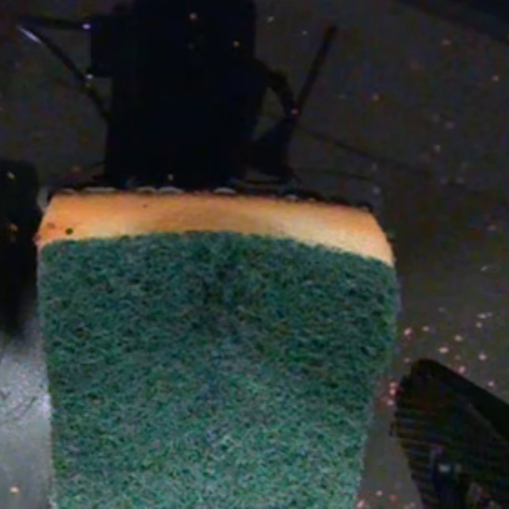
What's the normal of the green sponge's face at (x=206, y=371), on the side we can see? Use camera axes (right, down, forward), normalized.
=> x=0.14, y=0.32, z=-0.94
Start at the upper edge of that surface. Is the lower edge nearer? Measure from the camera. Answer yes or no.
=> No.
